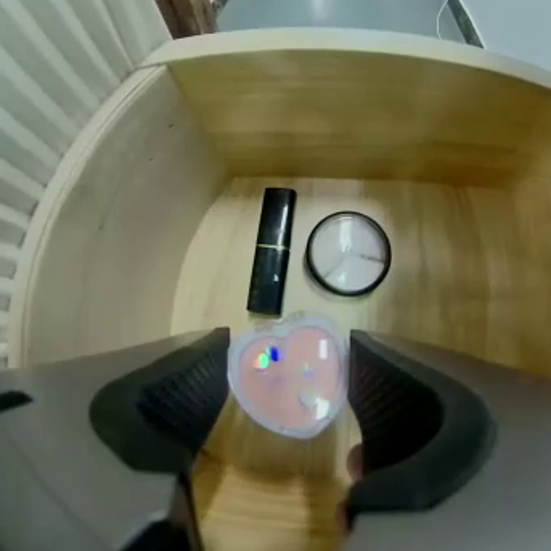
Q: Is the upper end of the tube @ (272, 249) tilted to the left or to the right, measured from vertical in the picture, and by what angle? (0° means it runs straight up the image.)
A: Right by 7 degrees
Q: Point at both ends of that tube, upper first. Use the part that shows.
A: (280, 187) and (264, 314)
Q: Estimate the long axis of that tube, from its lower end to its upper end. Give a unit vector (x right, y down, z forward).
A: (0.12, -0.99, -0.02)
